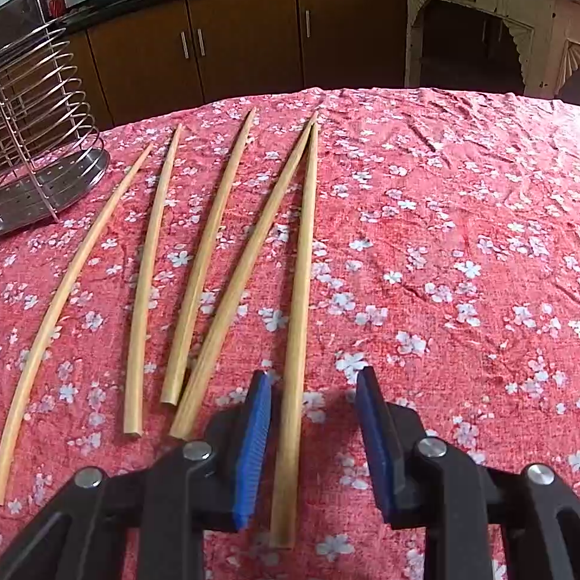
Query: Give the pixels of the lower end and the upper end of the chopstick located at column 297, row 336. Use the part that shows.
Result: column 282, row 547 and column 315, row 123
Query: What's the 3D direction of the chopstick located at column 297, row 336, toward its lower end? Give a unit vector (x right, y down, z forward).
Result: (-0.08, 0.76, -0.65)
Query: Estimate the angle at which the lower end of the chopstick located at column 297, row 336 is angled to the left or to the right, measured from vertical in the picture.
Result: 5 degrees left.
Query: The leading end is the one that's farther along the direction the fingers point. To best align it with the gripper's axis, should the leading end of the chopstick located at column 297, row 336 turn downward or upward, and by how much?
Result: Turn it 35 degrees down.
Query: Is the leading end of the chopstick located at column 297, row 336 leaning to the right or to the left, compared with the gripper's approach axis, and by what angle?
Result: 3 degrees right.
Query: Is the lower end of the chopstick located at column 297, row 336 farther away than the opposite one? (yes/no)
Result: No.
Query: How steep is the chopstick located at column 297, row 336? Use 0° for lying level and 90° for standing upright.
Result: 0 degrees.
